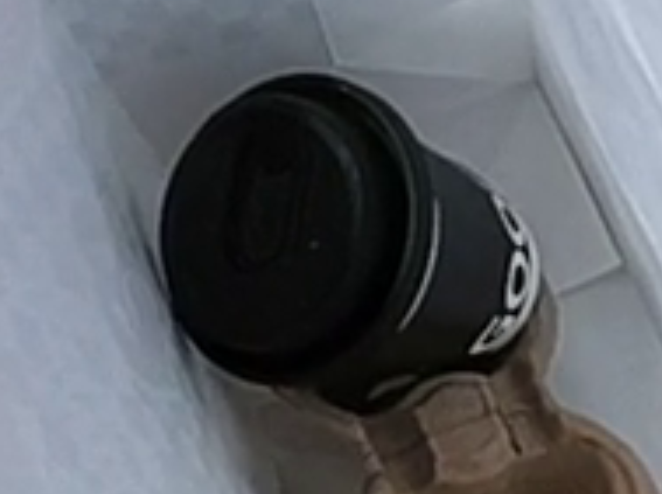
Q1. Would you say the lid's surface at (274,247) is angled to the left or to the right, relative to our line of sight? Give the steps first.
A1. Normal (right, down, forward): (-0.47, -0.14, -0.87)
Result: to the left

